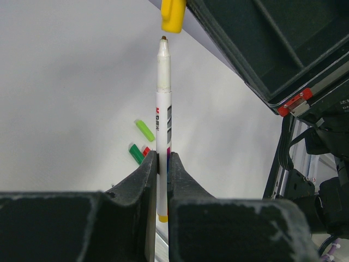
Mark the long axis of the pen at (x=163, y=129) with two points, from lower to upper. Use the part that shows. (x=161, y=222) and (x=164, y=36)
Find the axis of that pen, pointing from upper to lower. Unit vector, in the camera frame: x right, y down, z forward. x=-0.03, y=0.96, z=0.27
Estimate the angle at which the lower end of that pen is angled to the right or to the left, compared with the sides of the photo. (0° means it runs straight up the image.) to the left by 1°
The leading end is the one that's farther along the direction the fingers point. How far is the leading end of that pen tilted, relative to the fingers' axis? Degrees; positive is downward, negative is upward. -56
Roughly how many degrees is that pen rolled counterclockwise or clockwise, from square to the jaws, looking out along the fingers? clockwise by 3°
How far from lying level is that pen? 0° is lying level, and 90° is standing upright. 40°
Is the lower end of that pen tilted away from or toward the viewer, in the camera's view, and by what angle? away from the viewer by 18°
